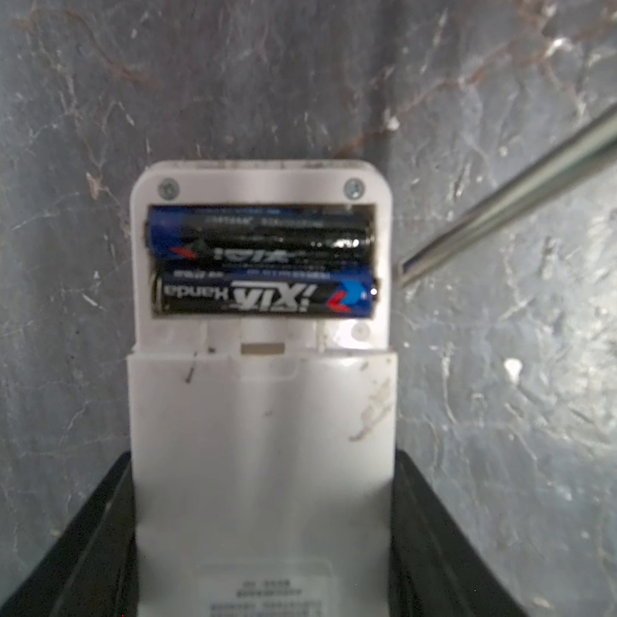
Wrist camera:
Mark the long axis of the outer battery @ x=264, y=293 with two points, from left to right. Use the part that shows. x=153, y=290 and x=377, y=295
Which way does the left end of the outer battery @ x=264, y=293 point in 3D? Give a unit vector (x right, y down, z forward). x=-1.00, y=-0.01, z=-0.07
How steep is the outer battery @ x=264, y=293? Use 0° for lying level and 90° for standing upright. 13°
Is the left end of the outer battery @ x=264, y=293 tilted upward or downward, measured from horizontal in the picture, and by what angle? 1° up
